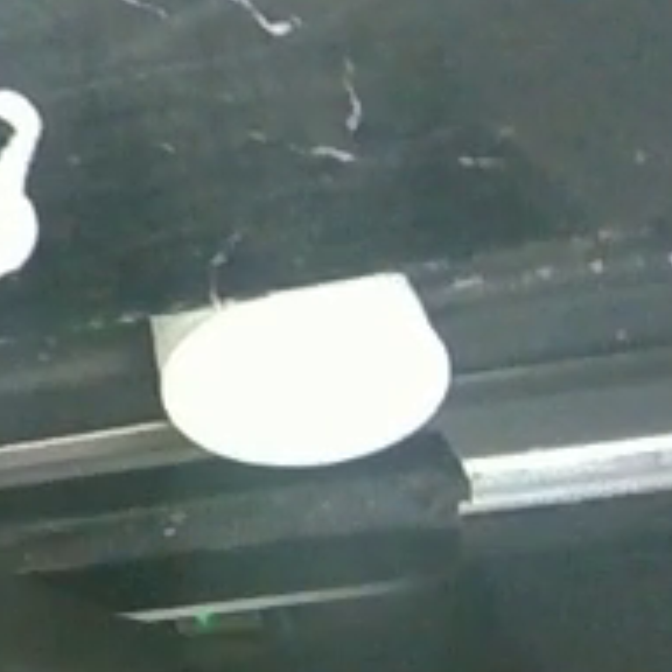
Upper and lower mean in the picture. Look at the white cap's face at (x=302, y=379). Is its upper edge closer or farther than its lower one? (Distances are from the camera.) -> Closer
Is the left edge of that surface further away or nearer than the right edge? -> Nearer
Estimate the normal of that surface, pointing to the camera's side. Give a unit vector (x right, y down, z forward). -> x=0.27, y=0.68, z=-0.69
